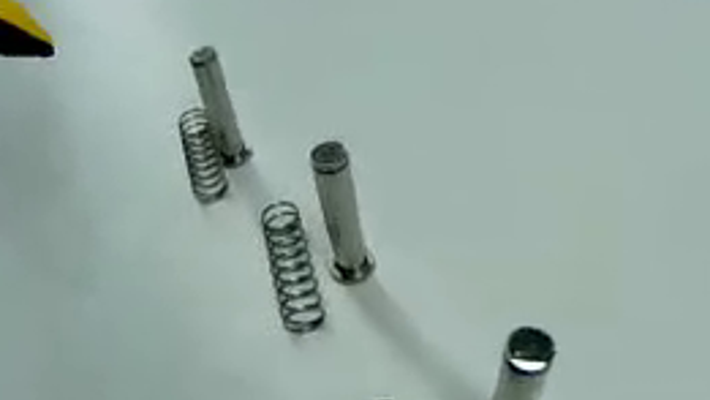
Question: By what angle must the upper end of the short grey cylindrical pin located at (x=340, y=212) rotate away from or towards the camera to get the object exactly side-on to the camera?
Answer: Turn it 50 degrees away from the camera

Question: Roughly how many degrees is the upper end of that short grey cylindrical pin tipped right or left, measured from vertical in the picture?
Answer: 13 degrees left

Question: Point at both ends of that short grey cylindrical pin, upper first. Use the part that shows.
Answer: (x=325, y=142) and (x=357, y=282)

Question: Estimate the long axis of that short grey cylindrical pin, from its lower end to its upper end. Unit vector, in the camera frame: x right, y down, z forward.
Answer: (-0.12, -0.66, -0.74)

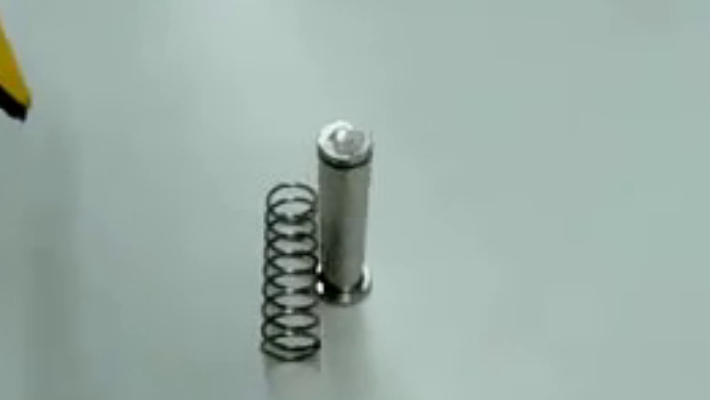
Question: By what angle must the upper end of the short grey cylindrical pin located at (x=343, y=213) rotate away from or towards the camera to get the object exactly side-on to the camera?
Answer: Turn it 54 degrees away from the camera

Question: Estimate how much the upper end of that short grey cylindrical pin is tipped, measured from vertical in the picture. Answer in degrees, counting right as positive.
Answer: 0

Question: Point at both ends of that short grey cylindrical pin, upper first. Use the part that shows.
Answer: (x=343, y=123) and (x=342, y=303)

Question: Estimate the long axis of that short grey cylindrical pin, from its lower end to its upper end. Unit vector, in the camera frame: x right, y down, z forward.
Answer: (0.02, -0.63, -0.78)

